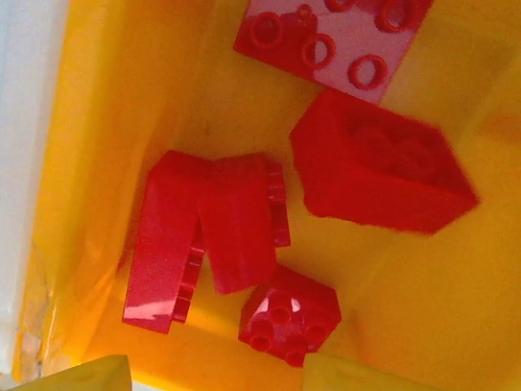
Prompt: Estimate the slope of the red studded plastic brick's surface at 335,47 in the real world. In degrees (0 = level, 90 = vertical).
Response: 2°

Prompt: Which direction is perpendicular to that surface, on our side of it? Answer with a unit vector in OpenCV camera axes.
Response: [-0.04, 0.39, -0.92]

